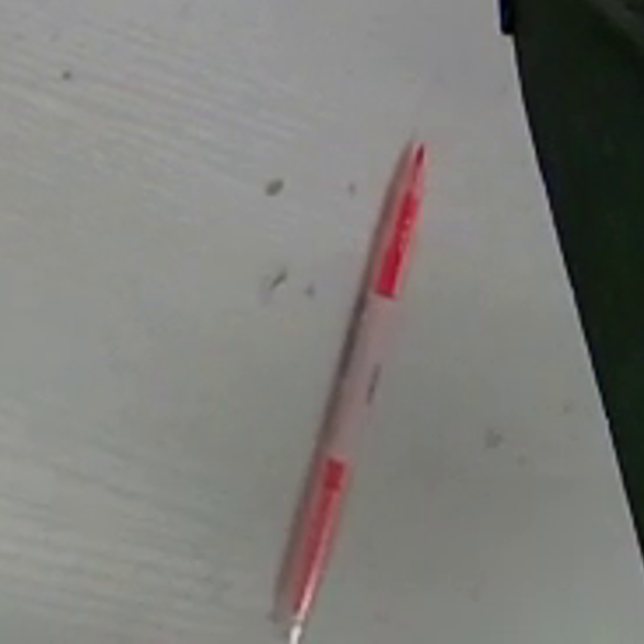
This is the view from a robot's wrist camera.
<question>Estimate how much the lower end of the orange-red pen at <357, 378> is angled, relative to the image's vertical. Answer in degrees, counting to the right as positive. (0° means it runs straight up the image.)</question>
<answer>-15</answer>
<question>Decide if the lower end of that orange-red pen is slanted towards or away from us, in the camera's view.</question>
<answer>Away from us</answer>
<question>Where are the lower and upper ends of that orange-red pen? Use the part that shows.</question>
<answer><285, 641> and <421, 141></answer>
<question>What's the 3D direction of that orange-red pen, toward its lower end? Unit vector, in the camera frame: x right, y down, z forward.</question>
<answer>[-0.28, 0.94, 0.21]</answer>
